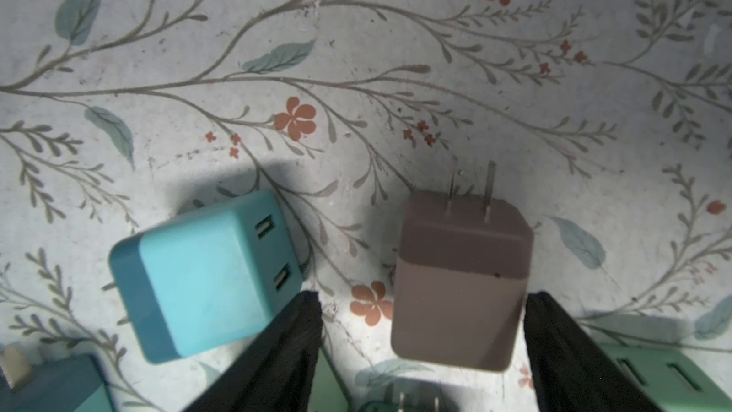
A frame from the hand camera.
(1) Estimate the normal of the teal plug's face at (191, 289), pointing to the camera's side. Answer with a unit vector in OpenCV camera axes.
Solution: [-0.18, 0.30, -0.94]
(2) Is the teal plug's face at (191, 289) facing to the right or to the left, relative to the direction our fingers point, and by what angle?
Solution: 1° right
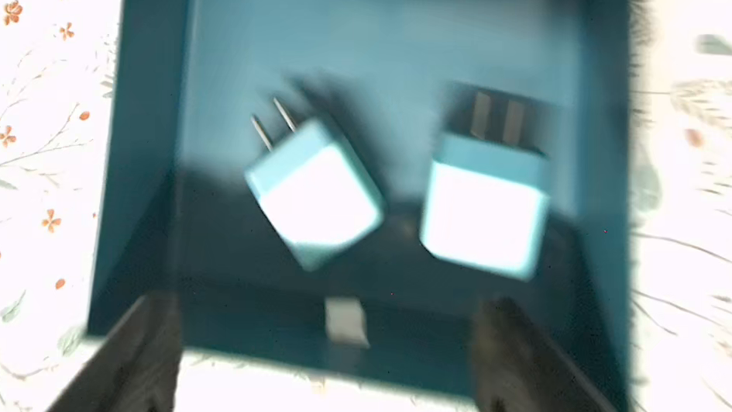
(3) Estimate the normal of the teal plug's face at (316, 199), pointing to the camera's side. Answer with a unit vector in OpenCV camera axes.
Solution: [-0.07, 0.19, -0.98]
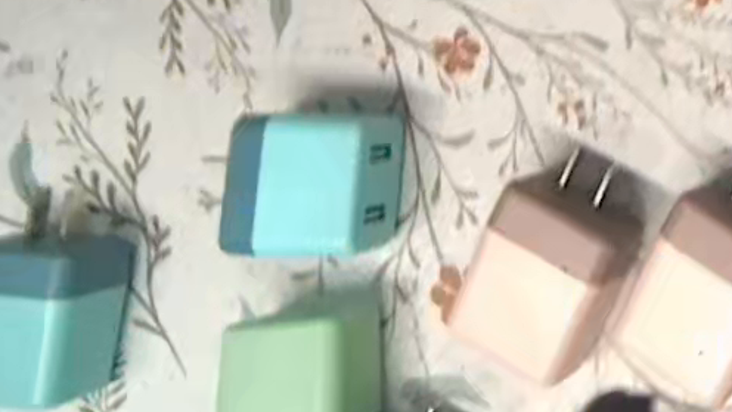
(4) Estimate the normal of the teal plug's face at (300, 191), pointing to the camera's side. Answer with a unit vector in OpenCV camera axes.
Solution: [-0.51, 0.08, -0.86]
